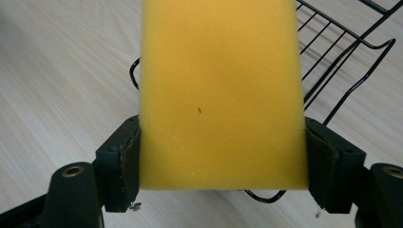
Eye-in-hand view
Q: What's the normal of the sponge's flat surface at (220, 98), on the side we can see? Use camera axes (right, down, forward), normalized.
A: [0.00, -0.08, -1.00]
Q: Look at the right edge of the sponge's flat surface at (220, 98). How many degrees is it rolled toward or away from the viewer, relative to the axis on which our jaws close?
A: Toward the viewer by 1 degree.
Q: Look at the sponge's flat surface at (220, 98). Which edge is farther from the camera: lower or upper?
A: The upper edge.
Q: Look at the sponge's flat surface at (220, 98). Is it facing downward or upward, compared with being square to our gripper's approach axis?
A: Upward.
